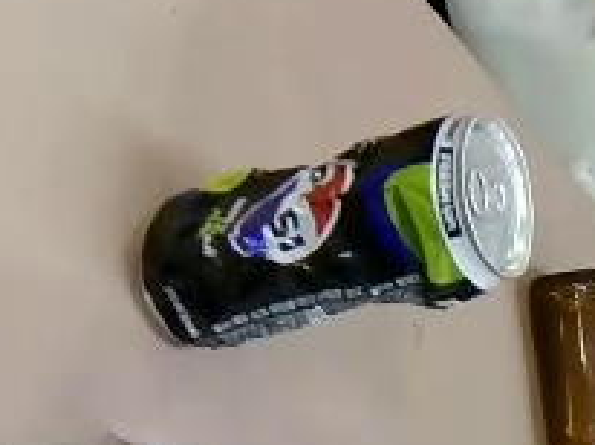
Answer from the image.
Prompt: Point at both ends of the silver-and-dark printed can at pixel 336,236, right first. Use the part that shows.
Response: 532,189 and 143,291

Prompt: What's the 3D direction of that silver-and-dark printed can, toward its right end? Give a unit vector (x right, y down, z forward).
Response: (0.83, -0.22, -0.52)

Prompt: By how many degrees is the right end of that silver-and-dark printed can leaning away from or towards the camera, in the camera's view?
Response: Towards by 30 deg

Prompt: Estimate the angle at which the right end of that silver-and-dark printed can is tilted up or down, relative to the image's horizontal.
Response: Up by 15 deg

